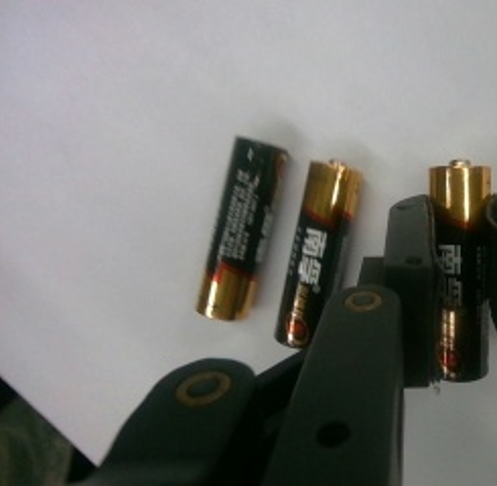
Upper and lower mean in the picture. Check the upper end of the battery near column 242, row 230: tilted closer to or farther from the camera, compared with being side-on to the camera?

closer

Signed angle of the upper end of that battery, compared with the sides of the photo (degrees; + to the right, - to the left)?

13

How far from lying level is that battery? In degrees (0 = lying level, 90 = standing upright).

2 degrees

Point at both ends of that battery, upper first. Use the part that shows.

column 263, row 143 and column 221, row 320

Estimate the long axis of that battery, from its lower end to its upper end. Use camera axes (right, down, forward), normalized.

x=0.21, y=-0.95, z=-0.22

